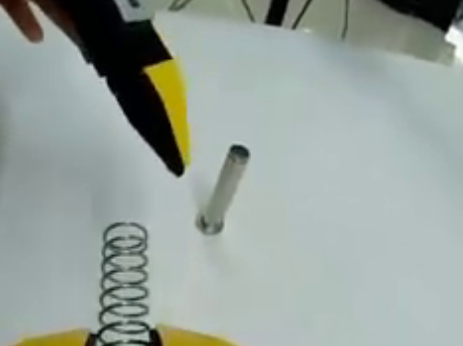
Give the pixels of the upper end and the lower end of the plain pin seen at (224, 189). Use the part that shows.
(242, 145) and (205, 233)
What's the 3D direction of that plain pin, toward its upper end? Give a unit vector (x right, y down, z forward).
(0.29, -0.71, -0.64)
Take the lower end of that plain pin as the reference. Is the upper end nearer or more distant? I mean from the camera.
nearer
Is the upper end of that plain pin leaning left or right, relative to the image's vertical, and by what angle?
right by 23°
